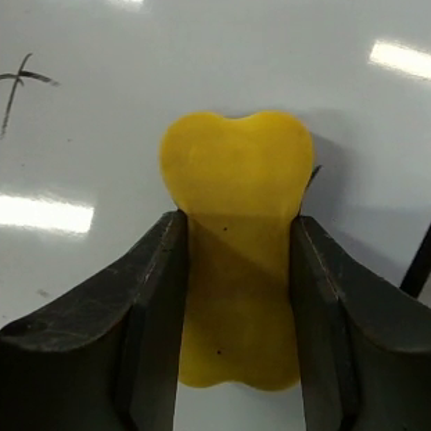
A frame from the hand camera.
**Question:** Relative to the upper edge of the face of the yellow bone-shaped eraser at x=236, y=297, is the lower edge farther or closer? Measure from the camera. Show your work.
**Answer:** Normal (right, down, forward): [-0.08, 0.24, -0.97]
Result: farther

